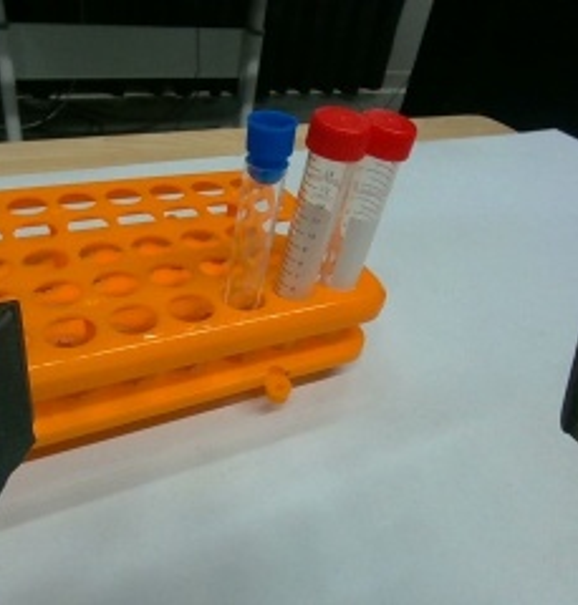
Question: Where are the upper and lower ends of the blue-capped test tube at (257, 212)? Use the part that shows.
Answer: (275, 111) and (241, 308)

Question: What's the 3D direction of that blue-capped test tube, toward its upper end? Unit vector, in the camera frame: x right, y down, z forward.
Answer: x=0.18, y=-0.72, z=-0.67

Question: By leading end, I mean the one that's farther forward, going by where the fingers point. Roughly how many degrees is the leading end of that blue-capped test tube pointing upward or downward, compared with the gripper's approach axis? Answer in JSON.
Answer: {"direction": "down", "degrees": 64}

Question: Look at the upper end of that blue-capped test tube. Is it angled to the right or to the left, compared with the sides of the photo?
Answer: Right

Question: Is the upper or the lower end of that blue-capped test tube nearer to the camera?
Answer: Upper

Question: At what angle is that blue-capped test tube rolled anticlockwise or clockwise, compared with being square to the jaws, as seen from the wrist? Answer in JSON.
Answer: {"direction": "clockwise", "degrees": 8}

